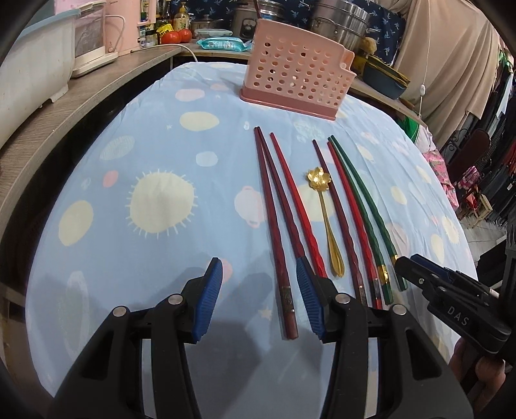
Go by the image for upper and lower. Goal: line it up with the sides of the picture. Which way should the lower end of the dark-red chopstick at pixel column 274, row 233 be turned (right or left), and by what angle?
turn it 10 deg left
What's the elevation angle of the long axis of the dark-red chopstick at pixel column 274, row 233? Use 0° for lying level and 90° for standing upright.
0 deg
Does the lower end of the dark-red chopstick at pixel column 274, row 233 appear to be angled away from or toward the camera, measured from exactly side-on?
toward
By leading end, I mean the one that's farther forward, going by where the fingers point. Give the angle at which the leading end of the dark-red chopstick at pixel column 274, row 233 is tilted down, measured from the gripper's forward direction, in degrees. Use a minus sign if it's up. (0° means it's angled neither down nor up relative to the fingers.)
-40
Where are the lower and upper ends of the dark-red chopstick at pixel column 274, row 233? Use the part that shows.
column 292, row 339 and column 254, row 127
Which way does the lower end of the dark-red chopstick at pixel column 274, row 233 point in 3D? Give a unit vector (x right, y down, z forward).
(0.12, 0.82, -0.55)
